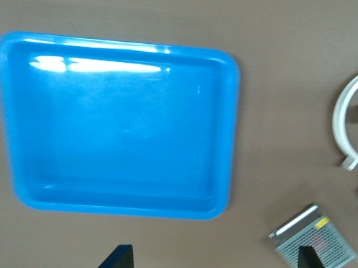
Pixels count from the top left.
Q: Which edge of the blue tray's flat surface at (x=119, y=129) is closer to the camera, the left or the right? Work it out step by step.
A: Normal (right, down, forward): (-0.13, 0.20, -0.97)
Result: right
